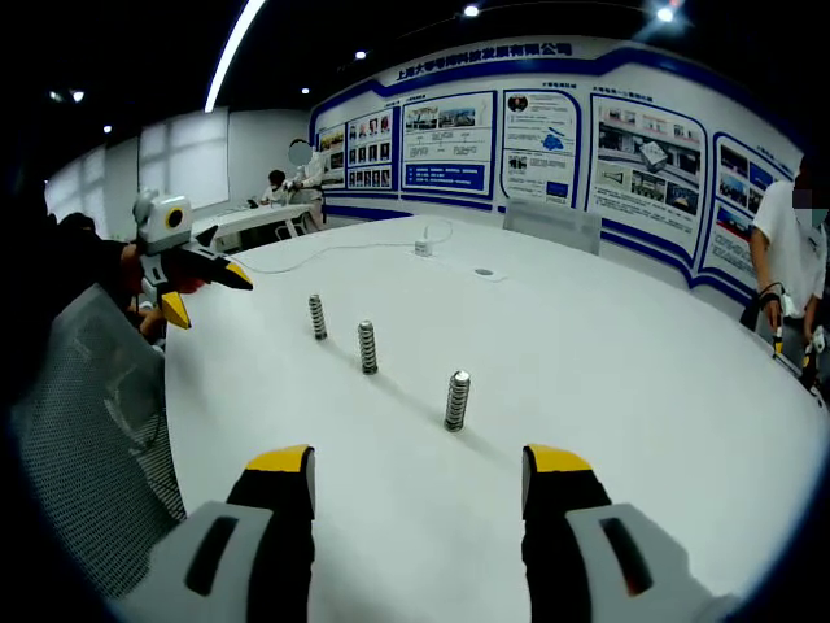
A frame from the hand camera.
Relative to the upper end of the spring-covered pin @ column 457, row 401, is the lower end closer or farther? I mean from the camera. farther
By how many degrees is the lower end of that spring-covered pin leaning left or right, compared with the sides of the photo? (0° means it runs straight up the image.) left by 9°
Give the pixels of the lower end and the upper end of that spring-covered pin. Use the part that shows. column 452, row 431 and column 462, row 370
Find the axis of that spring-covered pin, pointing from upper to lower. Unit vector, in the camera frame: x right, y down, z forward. (-0.01, 0.88, 0.47)
